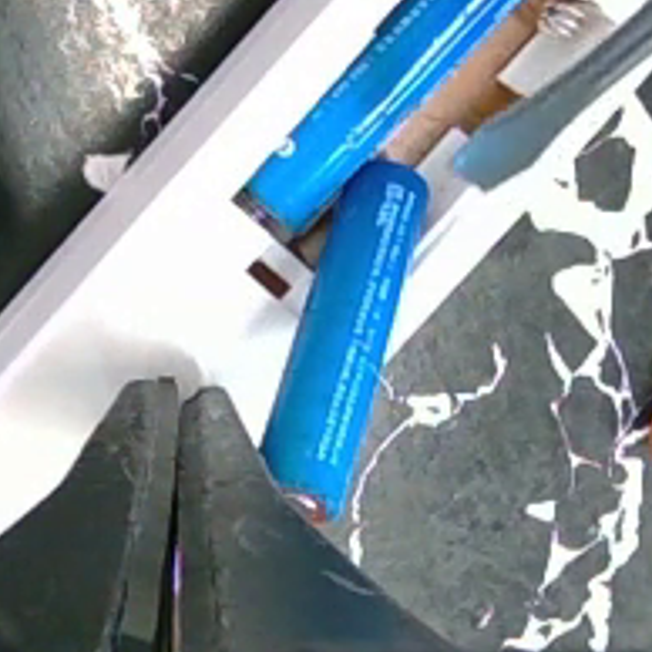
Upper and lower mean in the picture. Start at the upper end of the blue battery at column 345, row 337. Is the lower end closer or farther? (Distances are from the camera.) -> Closer.
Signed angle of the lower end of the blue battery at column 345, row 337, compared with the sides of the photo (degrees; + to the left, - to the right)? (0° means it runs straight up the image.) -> 17
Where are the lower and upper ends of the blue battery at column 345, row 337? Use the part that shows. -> column 293, row 511 and column 396, row 164
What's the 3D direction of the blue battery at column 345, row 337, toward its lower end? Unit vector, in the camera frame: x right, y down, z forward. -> [-0.28, 0.90, -0.33]
